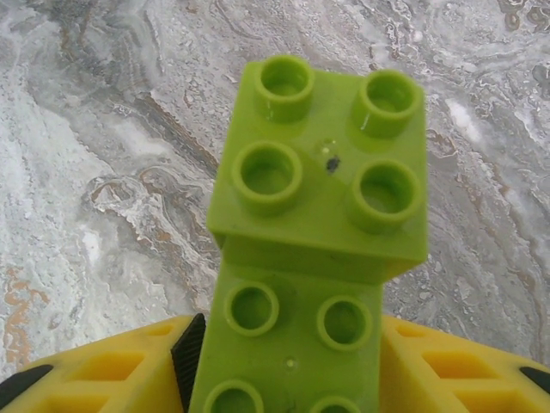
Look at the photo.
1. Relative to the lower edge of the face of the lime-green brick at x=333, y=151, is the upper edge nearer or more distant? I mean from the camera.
More distant.
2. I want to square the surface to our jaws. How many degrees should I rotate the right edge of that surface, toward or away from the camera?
Turn it 3 degrees toward the camera.
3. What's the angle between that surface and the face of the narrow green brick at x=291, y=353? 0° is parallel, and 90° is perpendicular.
8 degrees.
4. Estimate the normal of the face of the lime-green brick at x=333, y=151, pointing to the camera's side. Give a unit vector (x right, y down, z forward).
(0.02, -0.36, -0.93)
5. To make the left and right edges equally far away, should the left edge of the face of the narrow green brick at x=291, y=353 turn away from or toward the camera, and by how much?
Turn it 3 degrees away from the camera.
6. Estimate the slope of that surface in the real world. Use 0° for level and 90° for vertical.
8 degrees.
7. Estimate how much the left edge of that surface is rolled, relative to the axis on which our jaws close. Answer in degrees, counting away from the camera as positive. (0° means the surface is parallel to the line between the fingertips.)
-2
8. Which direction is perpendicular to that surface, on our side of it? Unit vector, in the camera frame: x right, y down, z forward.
(0.01, -0.23, -0.97)
